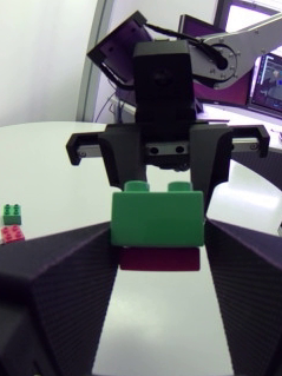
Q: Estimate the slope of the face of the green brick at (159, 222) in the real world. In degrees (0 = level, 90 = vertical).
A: 62°
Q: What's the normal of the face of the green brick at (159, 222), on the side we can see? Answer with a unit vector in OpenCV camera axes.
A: [-0.13, -0.03, -0.99]
